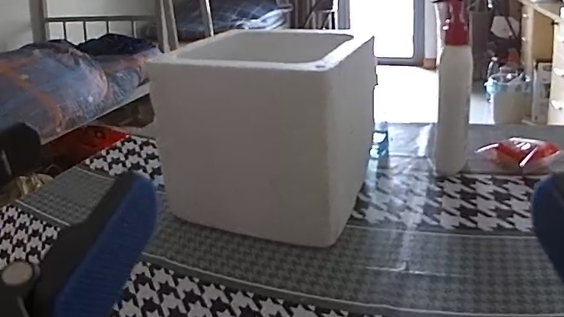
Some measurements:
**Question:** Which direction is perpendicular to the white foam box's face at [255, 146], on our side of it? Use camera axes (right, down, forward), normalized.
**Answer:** x=-0.37, y=0.42, z=-0.83

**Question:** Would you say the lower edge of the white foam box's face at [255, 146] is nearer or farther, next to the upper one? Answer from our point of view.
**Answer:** farther

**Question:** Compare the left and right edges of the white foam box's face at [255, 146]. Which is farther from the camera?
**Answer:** the left edge

